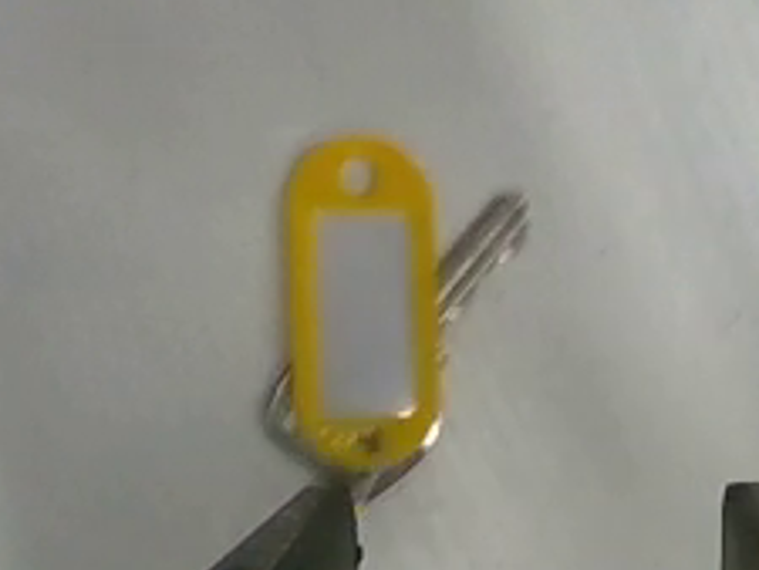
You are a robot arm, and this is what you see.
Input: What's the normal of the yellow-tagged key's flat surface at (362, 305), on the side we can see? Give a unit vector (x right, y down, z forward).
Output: x=0.27, y=-0.03, z=-0.96
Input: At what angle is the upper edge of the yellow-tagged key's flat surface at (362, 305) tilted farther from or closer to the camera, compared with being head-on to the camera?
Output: 1° farther.
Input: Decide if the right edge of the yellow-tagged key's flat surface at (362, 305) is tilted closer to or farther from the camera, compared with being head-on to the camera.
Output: Farther.
